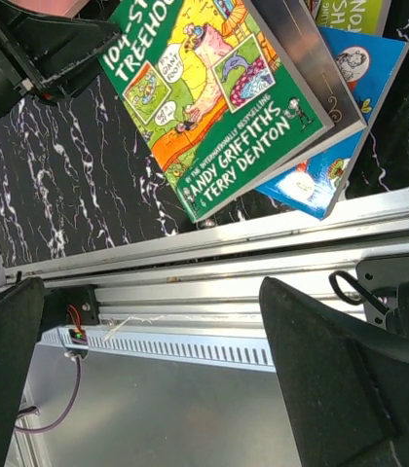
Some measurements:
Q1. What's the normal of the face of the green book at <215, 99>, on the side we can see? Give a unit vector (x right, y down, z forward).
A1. [-0.55, 0.22, -0.80]

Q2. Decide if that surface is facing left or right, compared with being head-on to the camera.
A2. Left.

